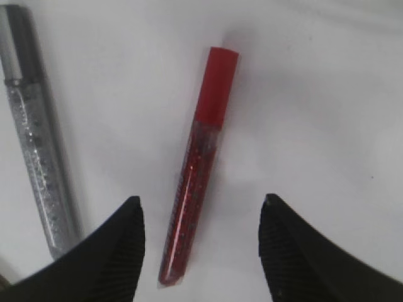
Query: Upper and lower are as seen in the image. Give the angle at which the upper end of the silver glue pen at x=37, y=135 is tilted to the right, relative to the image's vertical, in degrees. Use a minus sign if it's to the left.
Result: -13
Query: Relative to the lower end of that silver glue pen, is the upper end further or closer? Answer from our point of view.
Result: closer
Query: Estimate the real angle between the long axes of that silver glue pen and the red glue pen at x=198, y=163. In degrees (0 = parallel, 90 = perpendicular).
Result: 17°
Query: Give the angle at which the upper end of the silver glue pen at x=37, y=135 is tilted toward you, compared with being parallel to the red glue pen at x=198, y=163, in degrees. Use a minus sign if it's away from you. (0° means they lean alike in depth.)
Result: -10
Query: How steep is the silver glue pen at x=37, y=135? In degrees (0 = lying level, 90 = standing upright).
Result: 2°
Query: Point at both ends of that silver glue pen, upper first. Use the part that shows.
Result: x=8, y=5 and x=64, y=255
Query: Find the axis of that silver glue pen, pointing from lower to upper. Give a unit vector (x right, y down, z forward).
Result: x=-0.07, y=-0.95, z=-0.32
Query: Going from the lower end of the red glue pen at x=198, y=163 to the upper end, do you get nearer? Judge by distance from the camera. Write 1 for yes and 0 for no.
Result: 1
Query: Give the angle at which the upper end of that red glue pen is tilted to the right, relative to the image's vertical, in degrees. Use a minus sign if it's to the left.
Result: 14
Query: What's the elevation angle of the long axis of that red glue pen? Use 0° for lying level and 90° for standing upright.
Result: 1°
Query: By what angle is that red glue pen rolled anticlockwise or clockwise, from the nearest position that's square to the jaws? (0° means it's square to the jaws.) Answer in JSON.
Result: {"direction": "clockwise", "degrees": 13}
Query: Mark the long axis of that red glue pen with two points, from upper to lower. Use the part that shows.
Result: x=226, y=49 and x=167, y=286
